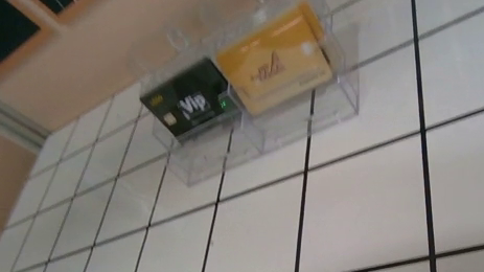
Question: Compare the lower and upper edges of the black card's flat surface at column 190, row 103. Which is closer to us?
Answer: The upper edge

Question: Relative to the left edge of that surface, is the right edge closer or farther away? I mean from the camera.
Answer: Closer

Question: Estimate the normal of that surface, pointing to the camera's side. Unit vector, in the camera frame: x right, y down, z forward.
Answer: x=-0.30, y=0.52, z=-0.80

